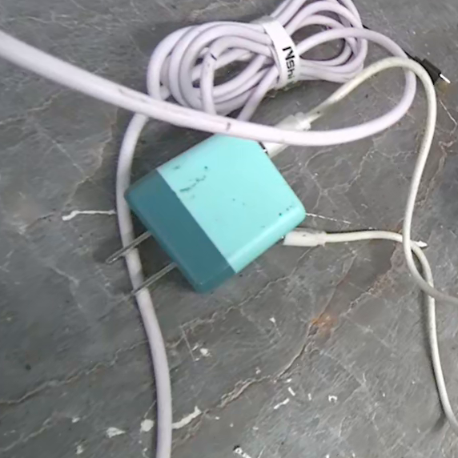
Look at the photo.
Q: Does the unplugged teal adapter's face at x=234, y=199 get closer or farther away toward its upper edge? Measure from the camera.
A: farther away
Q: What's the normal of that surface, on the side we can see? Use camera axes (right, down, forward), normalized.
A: x=0.09, y=-0.18, z=-0.98
